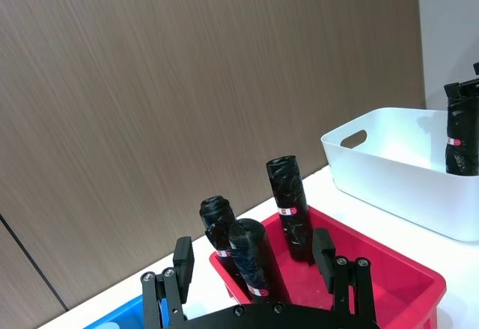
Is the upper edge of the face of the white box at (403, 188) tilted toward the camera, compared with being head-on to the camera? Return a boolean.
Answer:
true
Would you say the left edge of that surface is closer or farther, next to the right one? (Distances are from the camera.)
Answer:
farther
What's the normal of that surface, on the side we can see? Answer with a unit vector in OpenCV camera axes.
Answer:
[-0.86, 0.46, -0.23]
